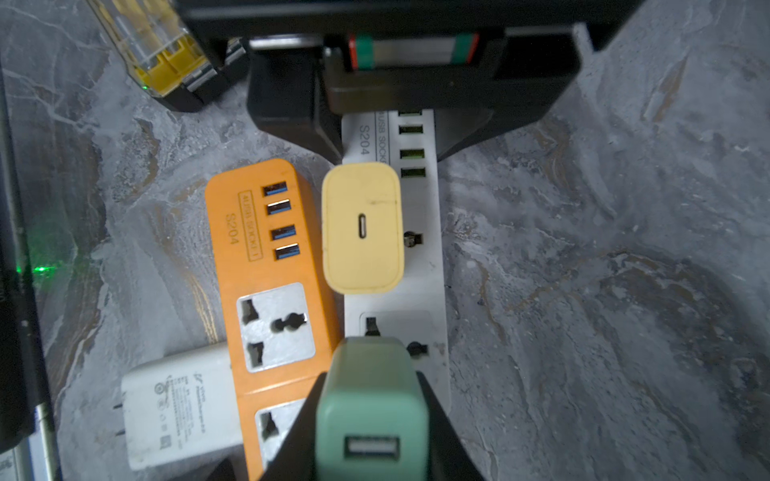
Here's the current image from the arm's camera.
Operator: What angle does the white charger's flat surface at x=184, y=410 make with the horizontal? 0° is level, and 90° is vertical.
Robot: 3 degrees
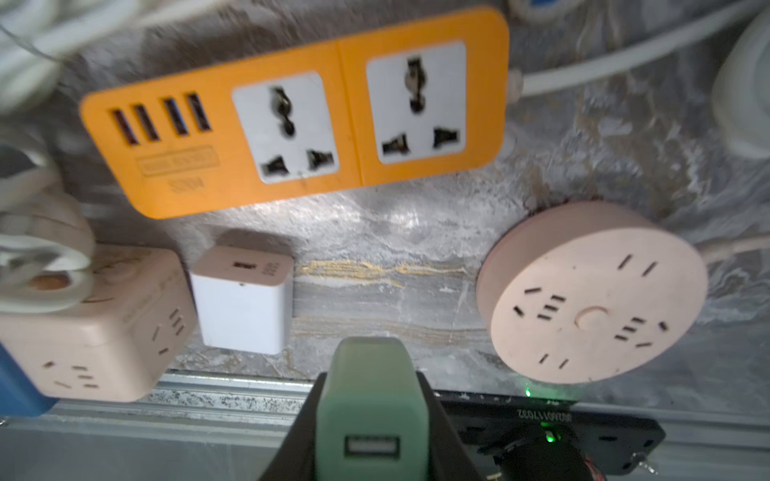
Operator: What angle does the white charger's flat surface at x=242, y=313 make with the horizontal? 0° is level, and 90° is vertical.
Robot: 1 degree
